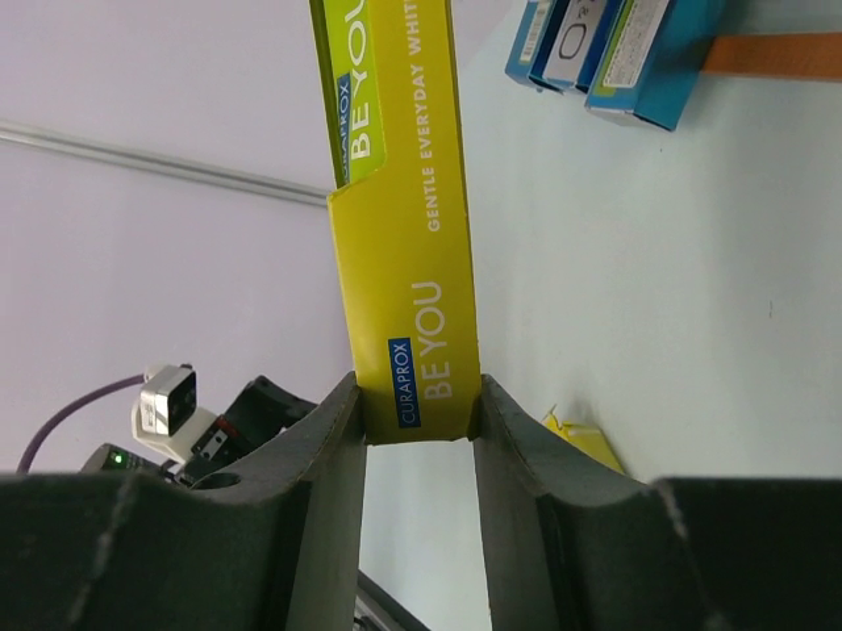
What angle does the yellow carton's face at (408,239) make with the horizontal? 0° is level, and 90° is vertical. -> 65 deg
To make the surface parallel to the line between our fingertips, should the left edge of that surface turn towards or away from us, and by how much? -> Turn it 4 deg towards us
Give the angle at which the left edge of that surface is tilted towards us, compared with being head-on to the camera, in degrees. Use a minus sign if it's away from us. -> -6
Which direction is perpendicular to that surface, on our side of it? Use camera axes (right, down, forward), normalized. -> x=-0.09, y=0.21, z=-0.97
